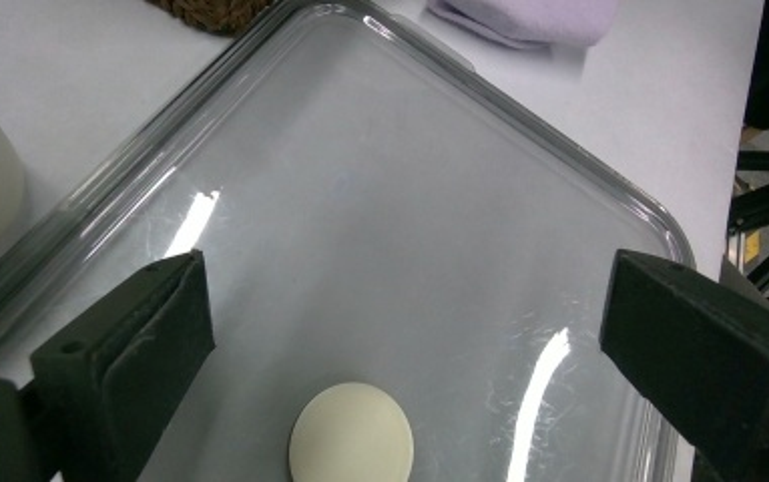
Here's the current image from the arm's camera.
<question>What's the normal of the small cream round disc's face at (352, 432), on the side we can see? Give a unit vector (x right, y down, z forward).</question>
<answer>x=0.35, y=-0.34, z=-0.87</answer>
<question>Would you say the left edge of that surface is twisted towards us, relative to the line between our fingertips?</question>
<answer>Yes.</answer>
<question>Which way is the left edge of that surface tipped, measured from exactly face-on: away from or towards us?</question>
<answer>Towards.</answer>
